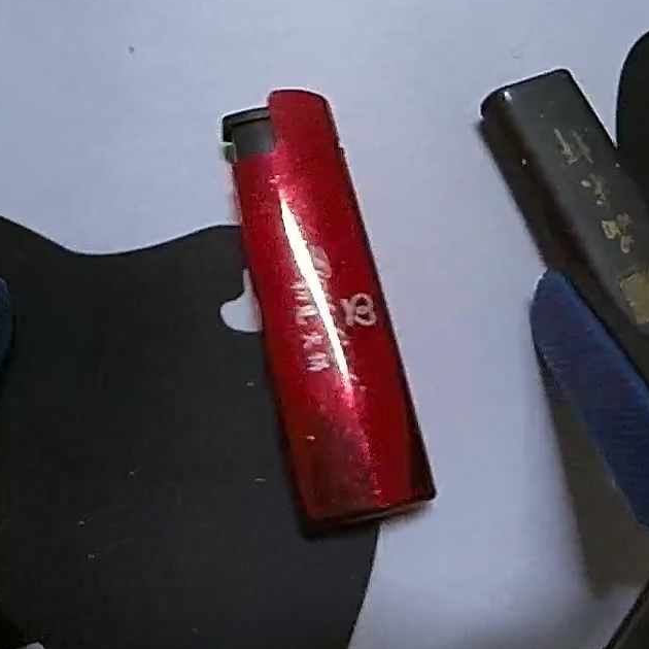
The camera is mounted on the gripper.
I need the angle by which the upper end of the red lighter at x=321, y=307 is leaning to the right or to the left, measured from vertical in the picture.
12 deg left
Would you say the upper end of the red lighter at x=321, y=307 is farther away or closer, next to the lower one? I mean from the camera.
Farther away
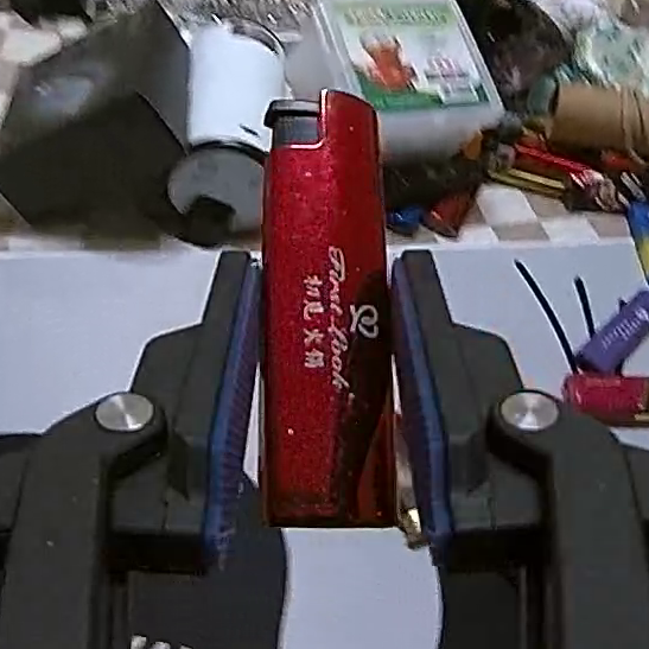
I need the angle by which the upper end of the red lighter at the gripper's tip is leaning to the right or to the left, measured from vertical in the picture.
1 deg left
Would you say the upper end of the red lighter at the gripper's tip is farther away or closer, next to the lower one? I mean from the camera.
Farther away
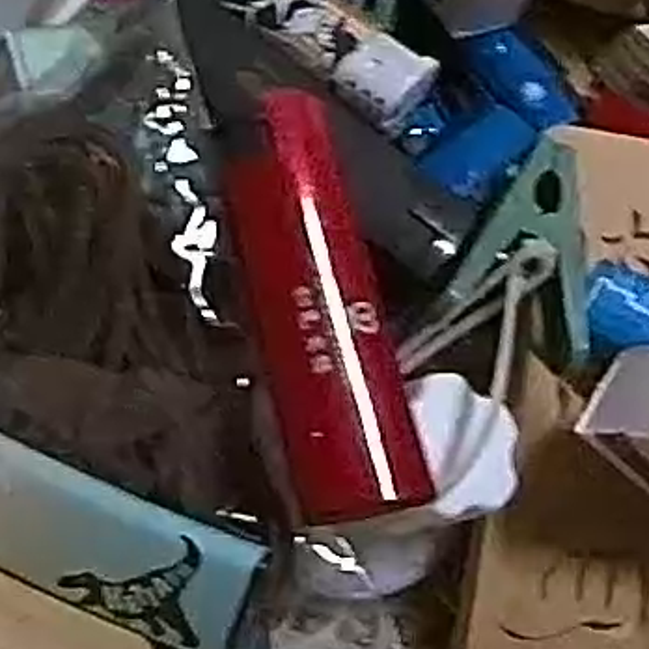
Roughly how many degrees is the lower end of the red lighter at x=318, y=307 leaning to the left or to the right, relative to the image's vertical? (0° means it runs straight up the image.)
15 deg right
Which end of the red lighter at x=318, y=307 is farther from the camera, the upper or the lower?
Upper
